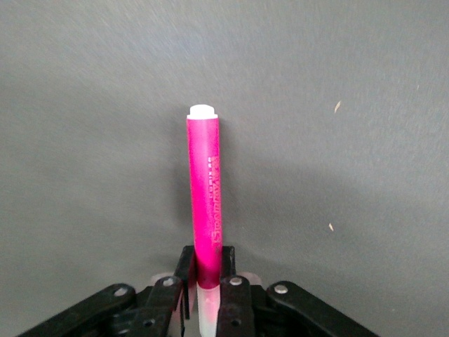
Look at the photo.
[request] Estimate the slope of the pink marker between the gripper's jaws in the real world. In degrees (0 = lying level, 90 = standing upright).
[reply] 3°
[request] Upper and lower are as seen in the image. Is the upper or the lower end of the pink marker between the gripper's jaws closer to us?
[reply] upper
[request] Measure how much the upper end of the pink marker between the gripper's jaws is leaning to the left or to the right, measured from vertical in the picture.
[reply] left by 1°
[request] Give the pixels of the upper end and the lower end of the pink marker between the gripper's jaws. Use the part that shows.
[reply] (x=204, y=104) and (x=210, y=336)
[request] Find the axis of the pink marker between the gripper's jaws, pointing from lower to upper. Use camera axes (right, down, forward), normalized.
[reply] [-0.01, -0.97, -0.25]
